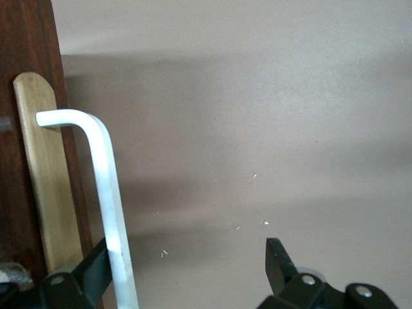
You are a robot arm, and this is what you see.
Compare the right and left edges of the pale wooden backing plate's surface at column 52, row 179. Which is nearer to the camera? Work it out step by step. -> Normal (right, down, forward): [0.93, -0.16, -0.33]
Result: left
